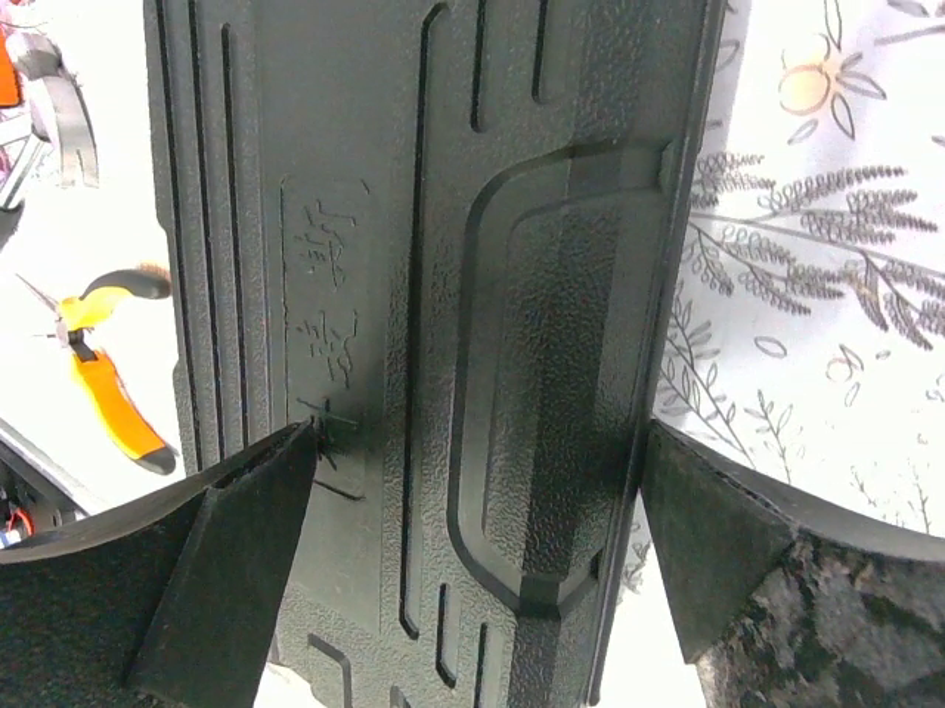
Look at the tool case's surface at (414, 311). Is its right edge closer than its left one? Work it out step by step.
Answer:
Normal (right, down, forward): x=-0.56, y=0.22, z=-0.80
Result: yes
